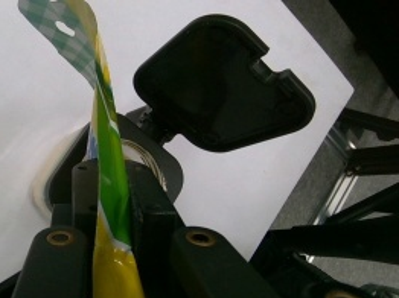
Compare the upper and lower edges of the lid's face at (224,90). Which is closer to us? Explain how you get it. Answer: Normal (right, down, forward): x=-0.33, y=0.74, z=-0.58
Result: Upper
